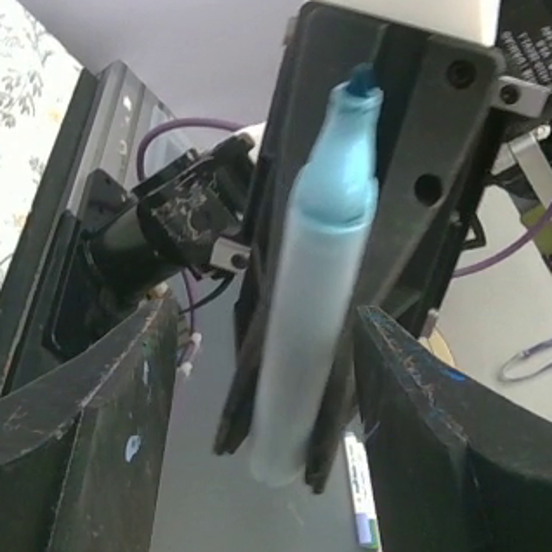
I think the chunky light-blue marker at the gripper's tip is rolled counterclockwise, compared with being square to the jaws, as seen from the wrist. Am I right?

no

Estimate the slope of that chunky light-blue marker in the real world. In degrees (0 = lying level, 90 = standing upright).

44 degrees

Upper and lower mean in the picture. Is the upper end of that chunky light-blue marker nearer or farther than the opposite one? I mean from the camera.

nearer

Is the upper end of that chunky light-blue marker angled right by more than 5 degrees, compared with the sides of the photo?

yes

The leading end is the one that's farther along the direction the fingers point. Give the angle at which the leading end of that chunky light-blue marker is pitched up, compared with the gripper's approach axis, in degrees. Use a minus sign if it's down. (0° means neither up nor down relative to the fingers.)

73

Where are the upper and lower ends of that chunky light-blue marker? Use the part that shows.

<366, 66> and <268, 484>

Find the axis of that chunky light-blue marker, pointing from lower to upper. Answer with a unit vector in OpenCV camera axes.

[0.15, -0.79, -0.59]

